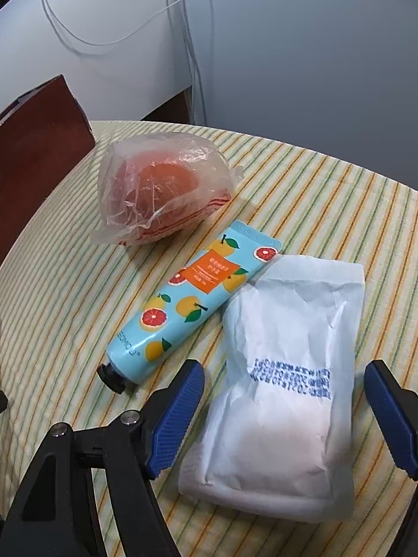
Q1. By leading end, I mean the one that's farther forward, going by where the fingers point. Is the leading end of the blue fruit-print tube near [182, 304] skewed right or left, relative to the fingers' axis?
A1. Right

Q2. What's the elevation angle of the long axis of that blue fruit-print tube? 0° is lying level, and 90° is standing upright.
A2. 5°

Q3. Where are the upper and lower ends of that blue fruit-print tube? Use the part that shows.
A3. [264, 225] and [108, 387]

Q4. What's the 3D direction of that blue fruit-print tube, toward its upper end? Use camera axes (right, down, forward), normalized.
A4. [0.69, -0.68, 0.23]

